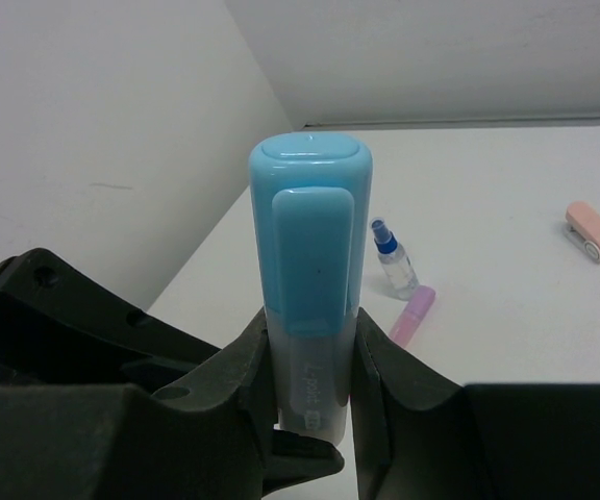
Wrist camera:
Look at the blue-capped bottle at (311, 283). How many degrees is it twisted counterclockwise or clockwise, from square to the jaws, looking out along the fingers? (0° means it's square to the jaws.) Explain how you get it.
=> Ends: upper (312, 132); lower (311, 443)
Axis, lower to upper (right, down, forward): [-0.02, -0.77, -0.64]
Fingers: [0.02, -0.74, 0.67]
Result: clockwise by 1 degree
